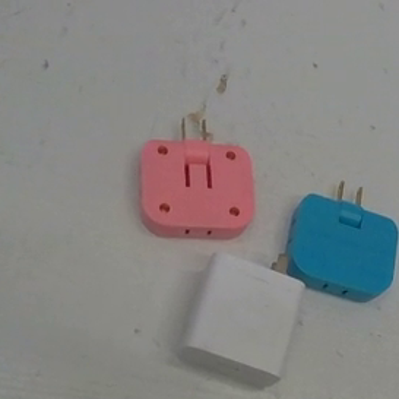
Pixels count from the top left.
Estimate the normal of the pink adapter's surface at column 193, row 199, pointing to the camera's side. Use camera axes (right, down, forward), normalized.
(0.16, -0.46, -0.87)
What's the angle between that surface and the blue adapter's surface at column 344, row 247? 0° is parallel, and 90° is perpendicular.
0 degrees
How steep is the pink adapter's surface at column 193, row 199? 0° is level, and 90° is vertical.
1 degree
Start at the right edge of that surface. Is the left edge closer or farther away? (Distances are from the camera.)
Closer
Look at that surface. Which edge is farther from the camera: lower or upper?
Upper
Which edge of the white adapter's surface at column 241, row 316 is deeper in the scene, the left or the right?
Right
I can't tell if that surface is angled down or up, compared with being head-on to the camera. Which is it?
Up
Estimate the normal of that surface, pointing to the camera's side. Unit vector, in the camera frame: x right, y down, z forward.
(0.16, -0.47, -0.87)
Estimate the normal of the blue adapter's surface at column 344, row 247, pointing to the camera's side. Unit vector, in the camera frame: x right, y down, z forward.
(0.16, -0.46, -0.87)
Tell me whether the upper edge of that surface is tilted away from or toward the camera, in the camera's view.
Away
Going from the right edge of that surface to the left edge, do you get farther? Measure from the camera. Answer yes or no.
No
